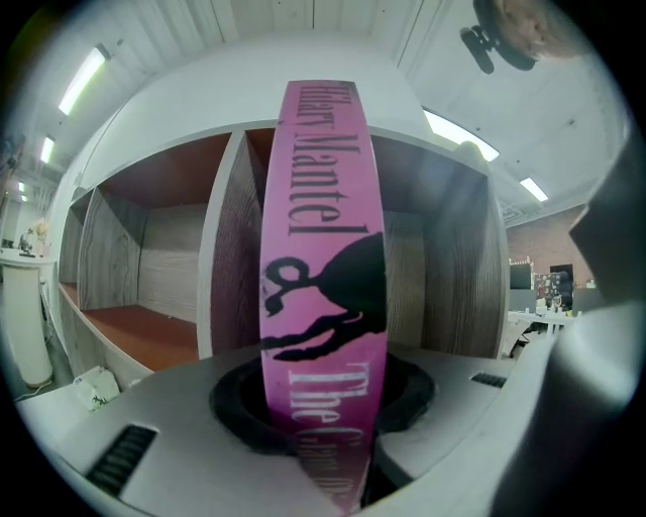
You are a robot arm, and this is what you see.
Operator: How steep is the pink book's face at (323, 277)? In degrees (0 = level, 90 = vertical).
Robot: 90 degrees
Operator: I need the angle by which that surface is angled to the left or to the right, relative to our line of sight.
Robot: 0 degrees
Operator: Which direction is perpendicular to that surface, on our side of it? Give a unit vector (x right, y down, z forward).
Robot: (-0.01, -0.13, -0.99)
